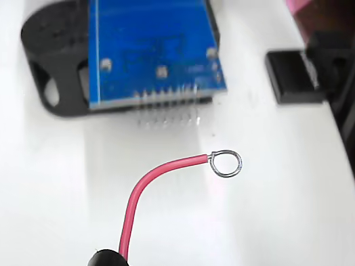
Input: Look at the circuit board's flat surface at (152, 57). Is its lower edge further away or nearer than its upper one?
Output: Nearer.
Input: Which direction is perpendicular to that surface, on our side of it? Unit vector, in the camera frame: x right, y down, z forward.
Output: [0.02, -0.58, -0.81]
